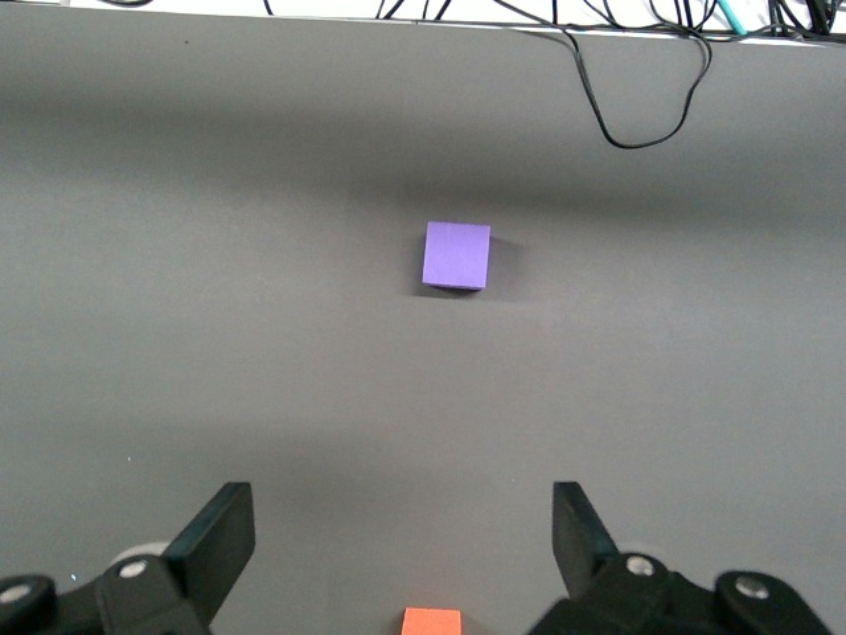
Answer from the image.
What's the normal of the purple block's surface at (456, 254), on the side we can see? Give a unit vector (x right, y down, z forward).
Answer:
x=-0.03, y=0.03, z=-1.00
